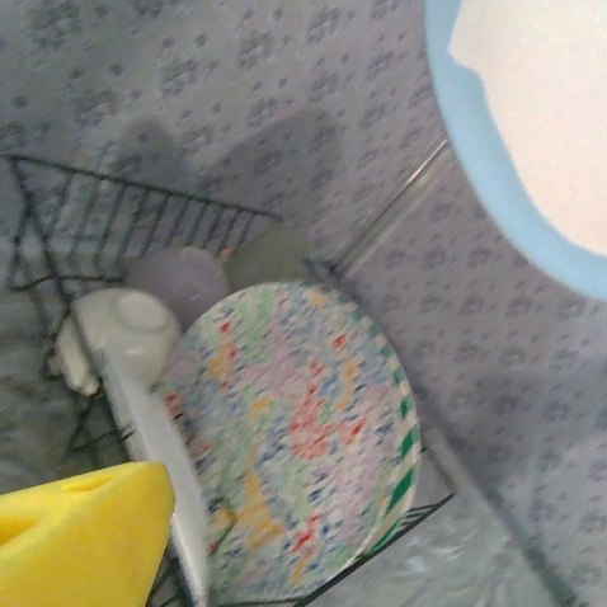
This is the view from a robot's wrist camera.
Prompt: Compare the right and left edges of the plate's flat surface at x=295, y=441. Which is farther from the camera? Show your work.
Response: Normal (right, down, forward): (-0.57, -0.20, -0.80)
Result: The left edge

